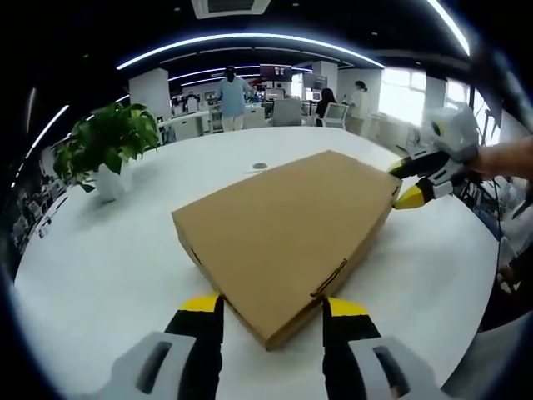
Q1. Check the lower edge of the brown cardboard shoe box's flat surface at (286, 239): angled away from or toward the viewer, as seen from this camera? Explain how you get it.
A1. Normal (right, down, forward): x=-0.02, y=-0.82, z=-0.57
Result: toward

